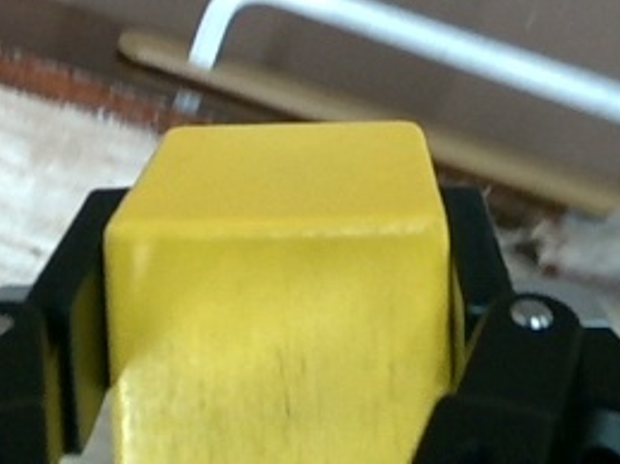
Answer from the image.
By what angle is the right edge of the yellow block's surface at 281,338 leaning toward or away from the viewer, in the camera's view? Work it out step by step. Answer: Normal (right, down, forward): x=-0.04, y=0.42, z=-0.91
Result: Toward by 4°.
